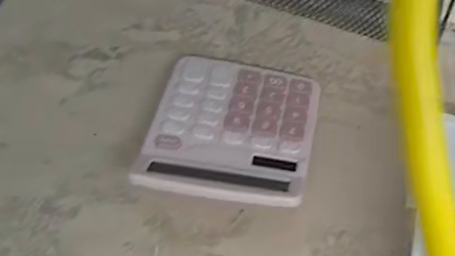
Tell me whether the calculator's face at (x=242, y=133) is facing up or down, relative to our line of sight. Up
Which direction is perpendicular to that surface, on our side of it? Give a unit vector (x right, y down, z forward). (0.06, -0.70, -0.71)
